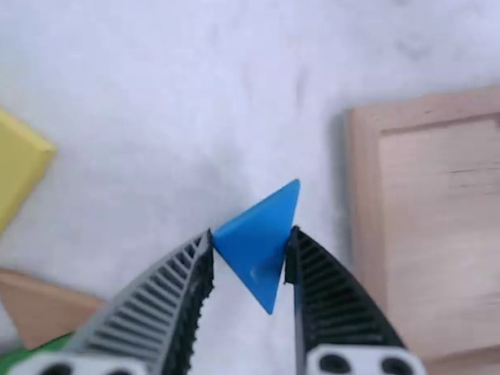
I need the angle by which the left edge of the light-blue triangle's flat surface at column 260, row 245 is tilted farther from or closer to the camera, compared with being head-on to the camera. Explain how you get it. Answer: Normal (right, down, forward): [0.19, 0.21, -0.96]
Result: 13 degrees closer to the camera
